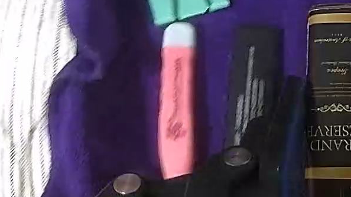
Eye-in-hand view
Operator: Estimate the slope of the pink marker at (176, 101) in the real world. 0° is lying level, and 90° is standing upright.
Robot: 2°
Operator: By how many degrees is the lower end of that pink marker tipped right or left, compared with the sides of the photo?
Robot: left by 1°
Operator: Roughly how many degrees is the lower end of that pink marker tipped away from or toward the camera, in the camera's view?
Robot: toward the camera by 19°
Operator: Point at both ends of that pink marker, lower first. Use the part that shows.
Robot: (178, 179) and (180, 22)
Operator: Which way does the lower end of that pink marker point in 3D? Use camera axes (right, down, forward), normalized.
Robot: (-0.04, 0.95, -0.32)
